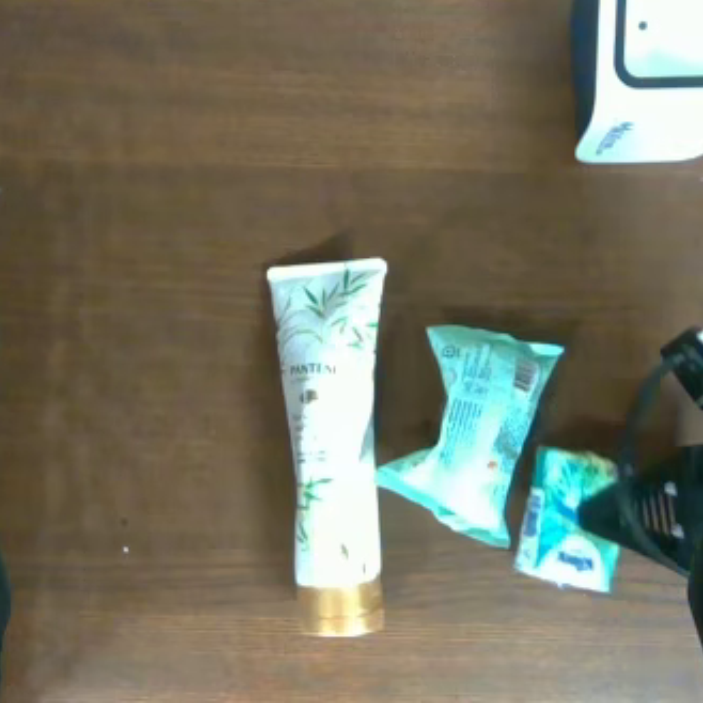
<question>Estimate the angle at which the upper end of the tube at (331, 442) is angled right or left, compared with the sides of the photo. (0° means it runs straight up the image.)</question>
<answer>4 degrees left.</answer>
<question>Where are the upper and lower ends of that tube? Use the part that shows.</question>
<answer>(317, 262) and (346, 636)</answer>
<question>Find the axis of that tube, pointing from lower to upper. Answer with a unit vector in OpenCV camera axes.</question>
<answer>(-0.08, -0.98, 0.16)</answer>
